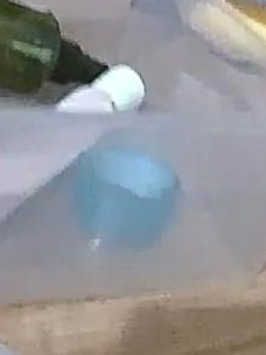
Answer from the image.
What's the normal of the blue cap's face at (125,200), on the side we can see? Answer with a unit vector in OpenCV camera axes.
(0.36, 0.68, -0.64)
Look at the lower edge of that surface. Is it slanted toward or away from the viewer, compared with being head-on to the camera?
away from the viewer
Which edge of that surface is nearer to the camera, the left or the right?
the left edge
